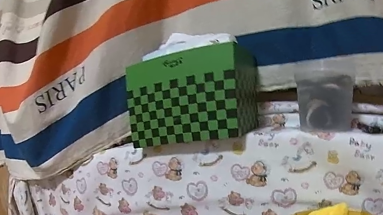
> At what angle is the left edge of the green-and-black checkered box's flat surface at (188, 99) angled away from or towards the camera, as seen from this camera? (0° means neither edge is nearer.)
Away by 26 degrees
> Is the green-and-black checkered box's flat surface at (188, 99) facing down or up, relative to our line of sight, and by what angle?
Down by 2 degrees
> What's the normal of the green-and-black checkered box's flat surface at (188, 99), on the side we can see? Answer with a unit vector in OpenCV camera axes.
[-0.43, 0.06, -0.90]
